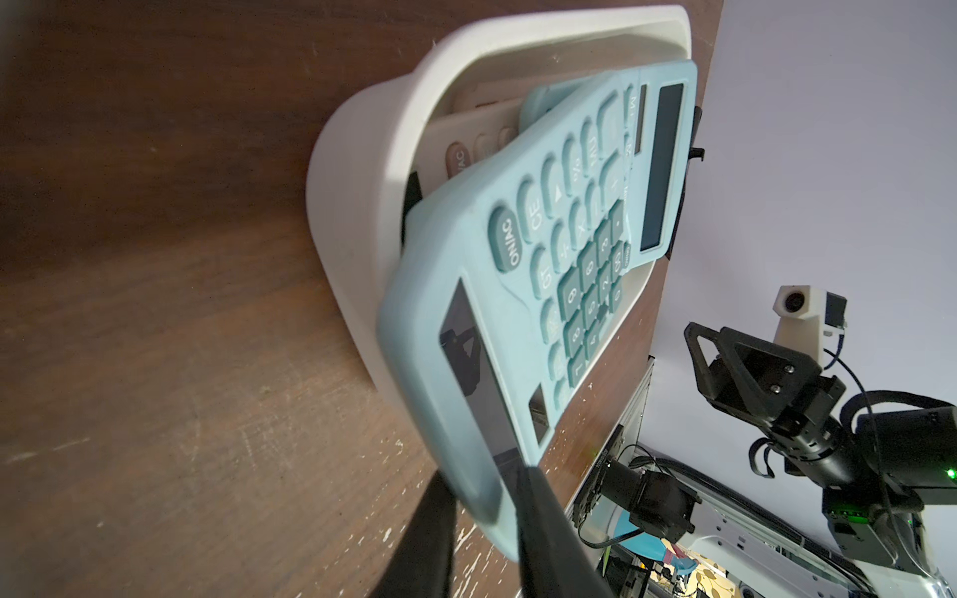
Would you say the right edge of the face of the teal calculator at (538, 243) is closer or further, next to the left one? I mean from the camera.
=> Further.
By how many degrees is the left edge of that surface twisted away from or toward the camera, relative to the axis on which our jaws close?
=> Toward the camera by 53 deg.
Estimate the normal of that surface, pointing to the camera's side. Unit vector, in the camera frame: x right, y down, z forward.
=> [0.79, 0.13, -0.60]
